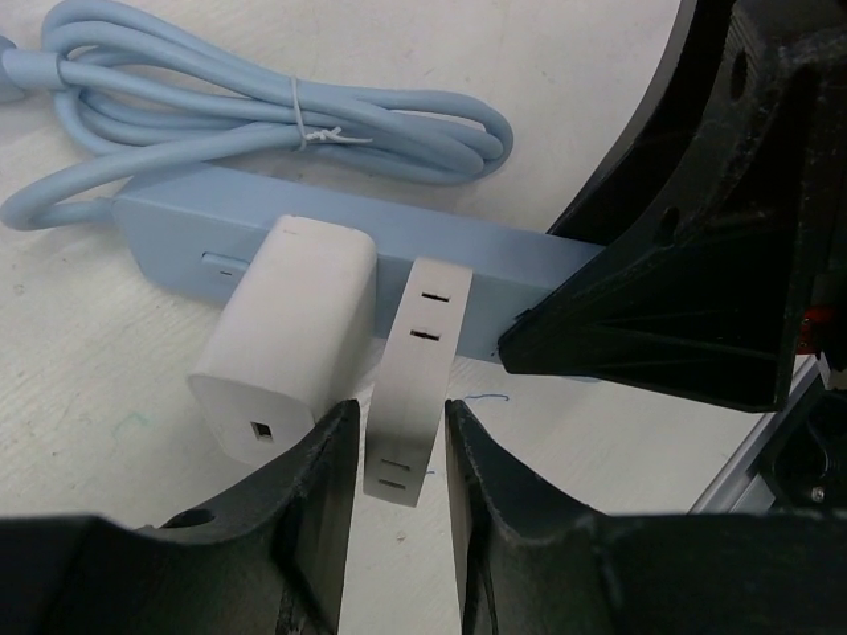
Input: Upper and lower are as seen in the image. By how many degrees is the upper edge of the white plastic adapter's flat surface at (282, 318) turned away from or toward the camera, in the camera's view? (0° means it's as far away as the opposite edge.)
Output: away from the camera by 35°
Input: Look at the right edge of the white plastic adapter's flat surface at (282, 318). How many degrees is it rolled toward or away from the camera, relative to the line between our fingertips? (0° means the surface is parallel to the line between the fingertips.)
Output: away from the camera by 8°
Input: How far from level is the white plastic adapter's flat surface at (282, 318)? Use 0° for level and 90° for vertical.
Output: 34°
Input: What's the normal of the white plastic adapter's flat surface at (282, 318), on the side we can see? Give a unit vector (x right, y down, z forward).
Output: [0.14, -0.58, -0.80]
